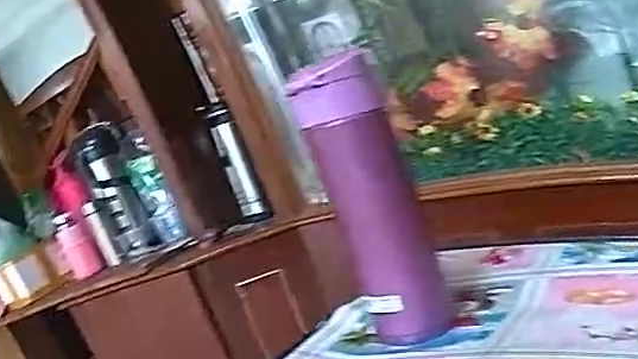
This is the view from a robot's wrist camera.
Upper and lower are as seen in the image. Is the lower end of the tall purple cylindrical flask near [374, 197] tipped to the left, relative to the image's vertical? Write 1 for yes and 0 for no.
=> 0
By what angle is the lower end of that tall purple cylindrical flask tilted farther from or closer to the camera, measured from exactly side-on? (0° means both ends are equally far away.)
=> 7 degrees farther
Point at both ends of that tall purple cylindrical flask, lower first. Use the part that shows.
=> [423, 343] and [317, 57]
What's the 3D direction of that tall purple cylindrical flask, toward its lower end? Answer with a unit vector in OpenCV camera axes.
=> [0.33, 0.94, 0.07]
